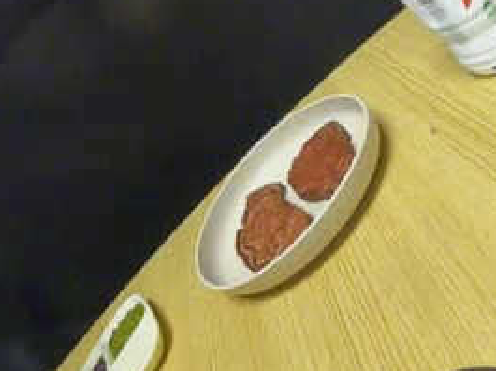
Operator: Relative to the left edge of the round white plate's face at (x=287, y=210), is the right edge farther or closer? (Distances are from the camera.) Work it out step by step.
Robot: Normal (right, down, forward): x=-0.75, y=-0.55, z=-0.36
Result: closer
